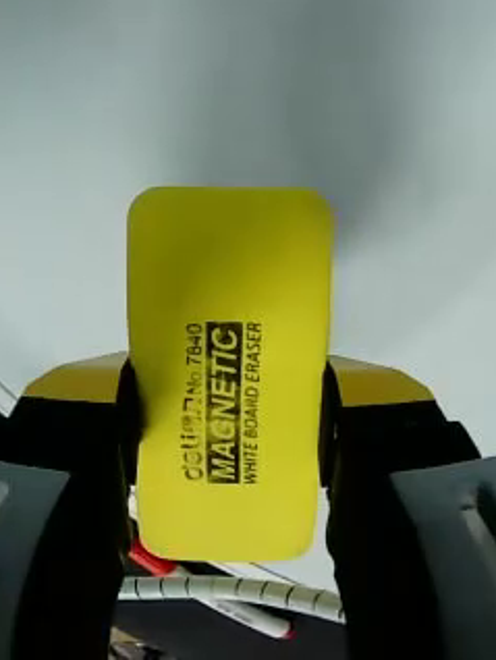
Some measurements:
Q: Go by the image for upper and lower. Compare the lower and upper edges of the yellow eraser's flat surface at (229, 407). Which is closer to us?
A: The upper edge
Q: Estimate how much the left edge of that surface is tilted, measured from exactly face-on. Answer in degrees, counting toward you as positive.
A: 2
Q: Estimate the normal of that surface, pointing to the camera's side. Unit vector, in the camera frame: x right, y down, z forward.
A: [0.08, 0.18, -0.98]
